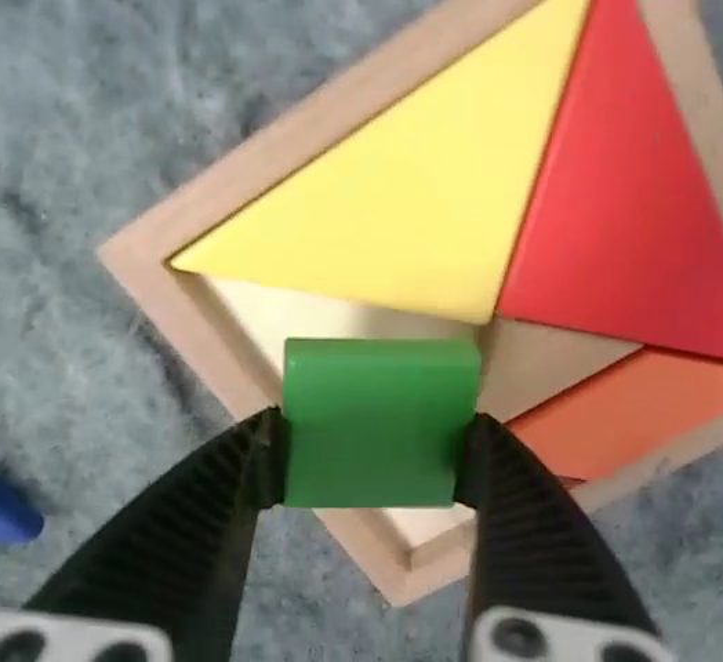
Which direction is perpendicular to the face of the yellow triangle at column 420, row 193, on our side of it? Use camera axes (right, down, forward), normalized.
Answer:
(0.07, 0.39, -0.92)
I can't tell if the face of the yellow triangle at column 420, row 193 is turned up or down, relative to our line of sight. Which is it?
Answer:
down
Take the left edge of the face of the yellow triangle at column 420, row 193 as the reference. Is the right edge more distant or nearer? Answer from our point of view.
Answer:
more distant
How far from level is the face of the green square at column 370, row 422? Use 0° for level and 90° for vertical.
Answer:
1 degree
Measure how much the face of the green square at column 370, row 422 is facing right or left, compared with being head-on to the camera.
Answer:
right by 7 degrees
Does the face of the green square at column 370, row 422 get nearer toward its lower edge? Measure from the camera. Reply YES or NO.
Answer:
NO
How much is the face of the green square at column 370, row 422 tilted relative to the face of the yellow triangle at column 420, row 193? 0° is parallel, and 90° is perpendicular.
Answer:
1 degree
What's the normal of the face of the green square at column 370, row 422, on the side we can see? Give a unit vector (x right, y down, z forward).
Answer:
(0.09, 0.39, -0.92)
